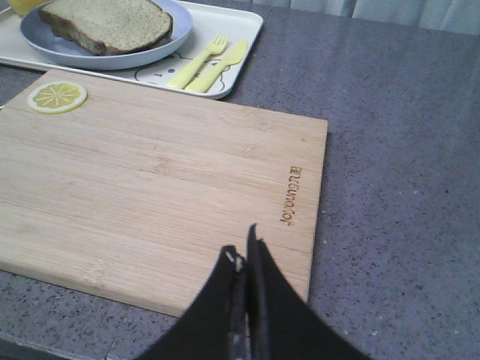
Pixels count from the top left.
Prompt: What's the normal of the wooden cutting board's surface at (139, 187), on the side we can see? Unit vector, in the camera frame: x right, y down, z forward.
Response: x=0.06, y=-0.70, z=-0.71

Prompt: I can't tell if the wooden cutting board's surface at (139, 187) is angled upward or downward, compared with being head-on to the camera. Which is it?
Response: Upward.

